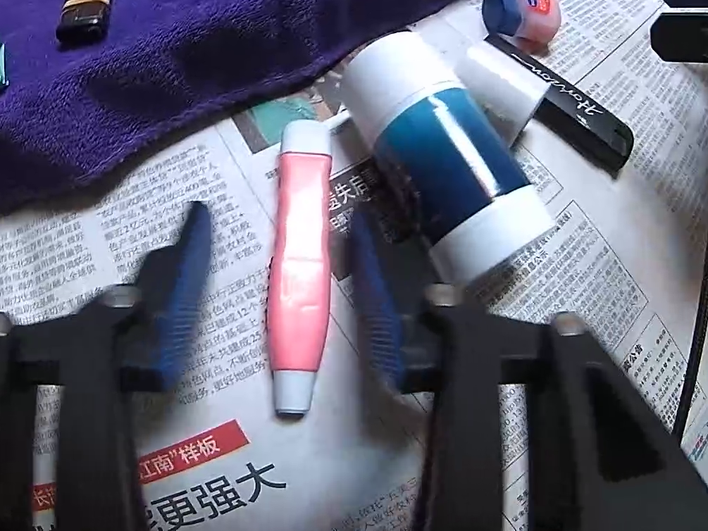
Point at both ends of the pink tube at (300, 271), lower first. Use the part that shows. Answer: (289, 420) and (308, 120)
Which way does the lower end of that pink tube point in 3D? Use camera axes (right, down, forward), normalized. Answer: (0.00, 0.96, -0.28)
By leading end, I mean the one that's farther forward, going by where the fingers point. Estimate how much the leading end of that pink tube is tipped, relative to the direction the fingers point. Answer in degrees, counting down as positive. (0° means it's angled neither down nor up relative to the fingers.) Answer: -38
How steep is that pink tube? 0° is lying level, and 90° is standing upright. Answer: 1°
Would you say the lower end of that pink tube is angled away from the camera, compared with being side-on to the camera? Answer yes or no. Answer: no
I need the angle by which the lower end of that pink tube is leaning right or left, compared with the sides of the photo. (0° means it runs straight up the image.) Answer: left by 4°
